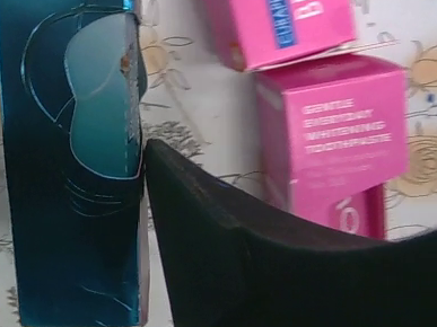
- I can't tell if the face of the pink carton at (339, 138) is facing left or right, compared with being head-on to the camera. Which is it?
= Right.
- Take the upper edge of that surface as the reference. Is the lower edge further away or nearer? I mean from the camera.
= Further away.
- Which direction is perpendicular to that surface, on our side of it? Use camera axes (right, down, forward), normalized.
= (0.23, 0.38, -0.90)
